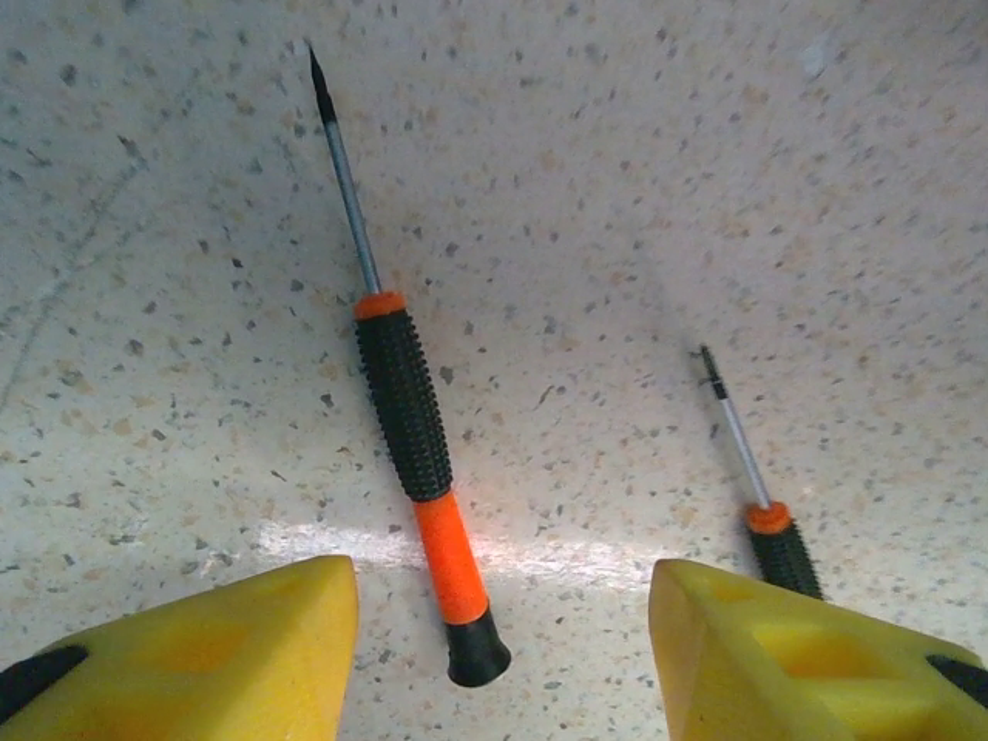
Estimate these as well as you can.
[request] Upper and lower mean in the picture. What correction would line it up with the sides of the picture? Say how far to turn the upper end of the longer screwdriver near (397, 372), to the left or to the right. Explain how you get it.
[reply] Ends: upper (309, 48); lower (484, 684)
Result: turn it to the right by 15 deg
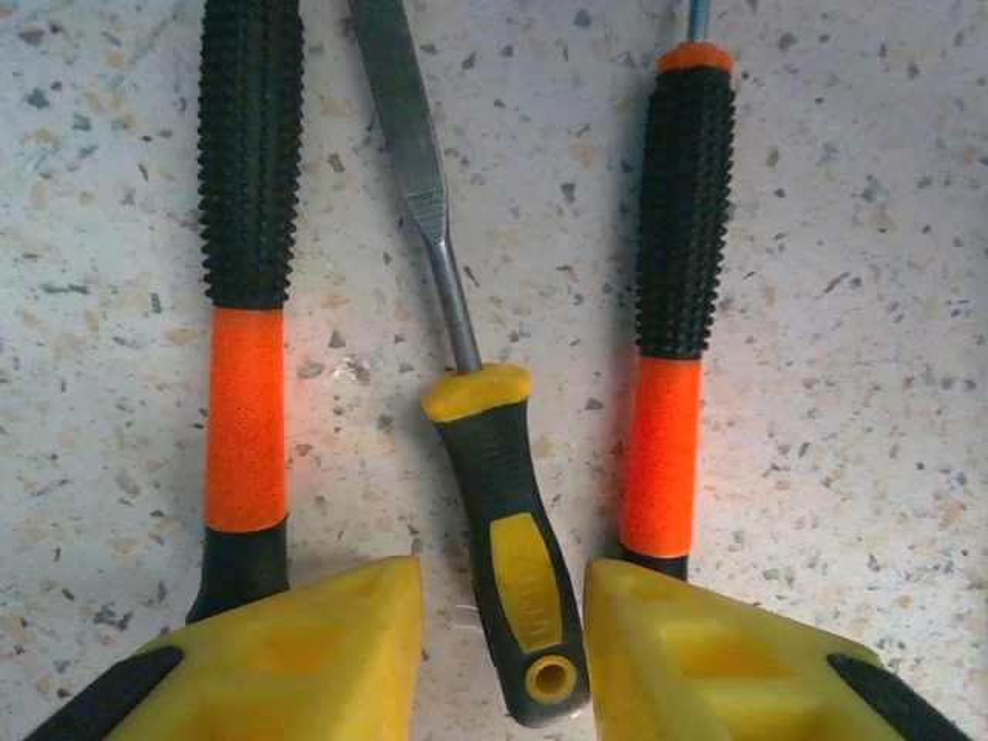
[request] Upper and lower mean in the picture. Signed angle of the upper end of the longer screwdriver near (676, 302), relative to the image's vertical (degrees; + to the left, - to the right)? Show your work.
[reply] Ends: upper (702, 0); lower (651, 573)
Result: -5
